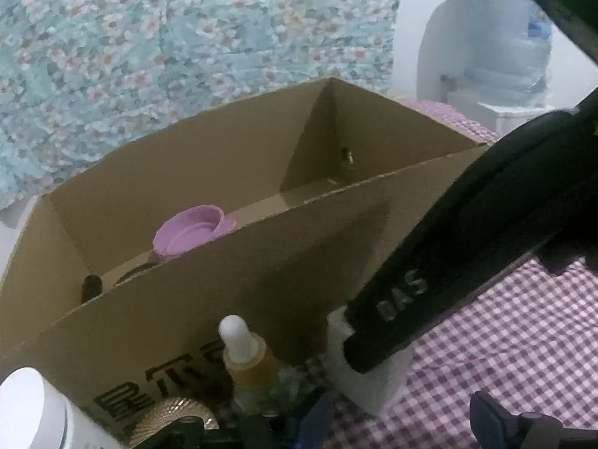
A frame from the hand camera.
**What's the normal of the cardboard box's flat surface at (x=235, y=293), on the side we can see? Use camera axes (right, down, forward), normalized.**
x=0.36, y=0.50, z=-0.79

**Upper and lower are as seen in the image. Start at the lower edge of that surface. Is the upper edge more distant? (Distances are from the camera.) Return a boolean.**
False

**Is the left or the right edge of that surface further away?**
The right edge.

